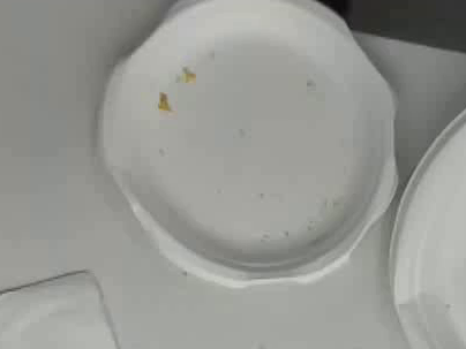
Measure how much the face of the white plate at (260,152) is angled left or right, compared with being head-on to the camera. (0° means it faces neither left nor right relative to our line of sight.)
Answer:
left by 1 deg
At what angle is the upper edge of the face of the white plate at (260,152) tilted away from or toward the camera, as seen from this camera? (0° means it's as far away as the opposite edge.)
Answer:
away by 9 deg
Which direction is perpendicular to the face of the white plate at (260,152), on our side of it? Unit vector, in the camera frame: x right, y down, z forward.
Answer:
[-0.04, -0.14, -0.99]
